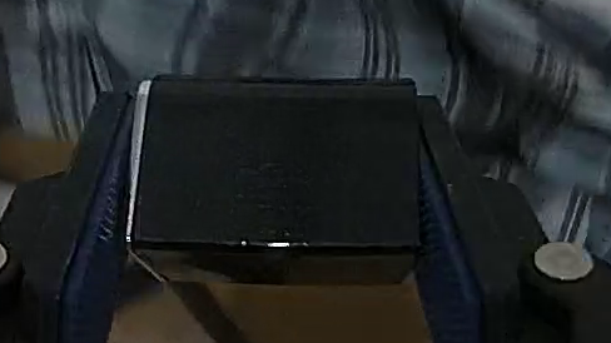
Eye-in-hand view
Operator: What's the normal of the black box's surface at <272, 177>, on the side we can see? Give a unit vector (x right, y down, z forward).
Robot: (0.02, -0.36, -0.93)
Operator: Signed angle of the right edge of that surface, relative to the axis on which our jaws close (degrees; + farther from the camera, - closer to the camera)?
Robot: -2
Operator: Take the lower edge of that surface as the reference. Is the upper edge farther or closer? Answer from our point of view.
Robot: farther
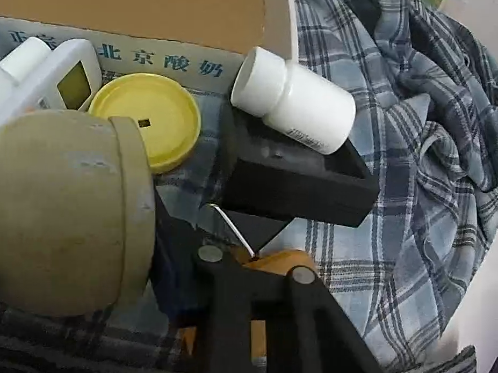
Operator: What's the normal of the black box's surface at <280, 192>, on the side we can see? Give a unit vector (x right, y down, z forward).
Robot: (0.10, 0.58, -0.81)
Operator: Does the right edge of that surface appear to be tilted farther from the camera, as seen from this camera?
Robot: yes
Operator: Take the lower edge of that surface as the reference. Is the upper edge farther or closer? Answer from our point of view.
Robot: closer
